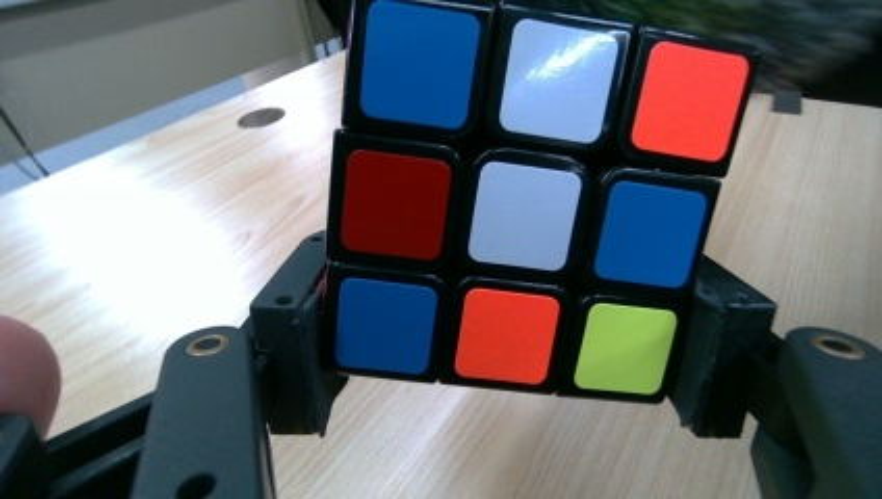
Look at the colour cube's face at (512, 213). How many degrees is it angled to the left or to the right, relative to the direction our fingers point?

1° to the left.

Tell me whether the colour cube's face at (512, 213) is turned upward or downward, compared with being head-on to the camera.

Downward.

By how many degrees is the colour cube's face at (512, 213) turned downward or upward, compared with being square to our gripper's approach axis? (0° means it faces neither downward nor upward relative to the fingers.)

4° upward.

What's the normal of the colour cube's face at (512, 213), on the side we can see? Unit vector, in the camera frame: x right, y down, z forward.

(-0.02, 0.24, -0.97)

